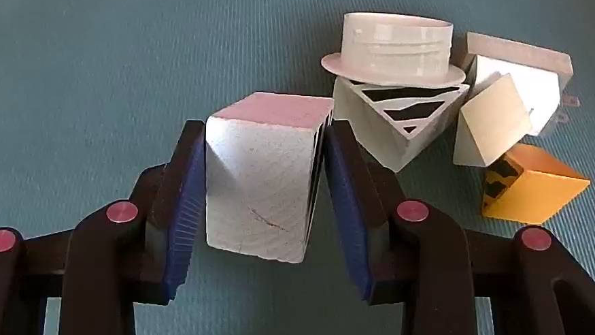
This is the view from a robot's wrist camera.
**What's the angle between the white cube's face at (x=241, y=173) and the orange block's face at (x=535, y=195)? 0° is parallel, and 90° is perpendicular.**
35°.

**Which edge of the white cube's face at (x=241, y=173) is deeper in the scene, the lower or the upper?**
The lower edge.

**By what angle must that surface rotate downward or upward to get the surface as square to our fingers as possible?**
Turn it 11° downward.

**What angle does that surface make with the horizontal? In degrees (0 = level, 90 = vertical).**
54°.

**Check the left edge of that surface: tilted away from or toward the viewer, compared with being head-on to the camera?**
Away from the viewer.

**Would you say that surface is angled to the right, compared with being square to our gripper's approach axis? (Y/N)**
N

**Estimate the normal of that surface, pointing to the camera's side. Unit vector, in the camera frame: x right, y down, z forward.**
(-0.26, 0.40, -0.88)

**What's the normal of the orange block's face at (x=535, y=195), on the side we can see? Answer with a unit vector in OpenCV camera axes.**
(-0.32, 0.83, -0.46)

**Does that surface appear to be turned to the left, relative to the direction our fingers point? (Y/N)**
Y

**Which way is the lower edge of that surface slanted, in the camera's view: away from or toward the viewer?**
Away from the viewer.

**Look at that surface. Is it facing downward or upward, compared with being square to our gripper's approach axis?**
Downward.

